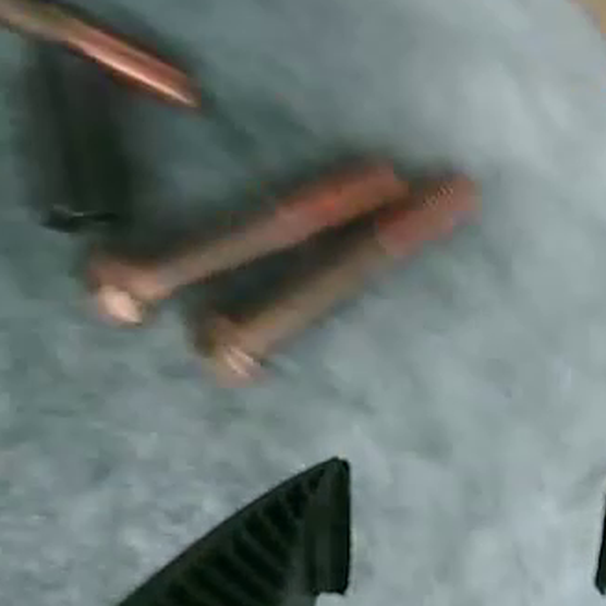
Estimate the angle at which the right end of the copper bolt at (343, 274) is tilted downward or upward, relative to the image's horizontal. up by 35 degrees
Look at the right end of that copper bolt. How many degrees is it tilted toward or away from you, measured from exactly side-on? away by 9 degrees
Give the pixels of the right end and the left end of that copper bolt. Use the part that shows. (473, 182) and (211, 368)
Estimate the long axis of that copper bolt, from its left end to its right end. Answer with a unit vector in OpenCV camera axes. (0.81, -0.58, 0.09)
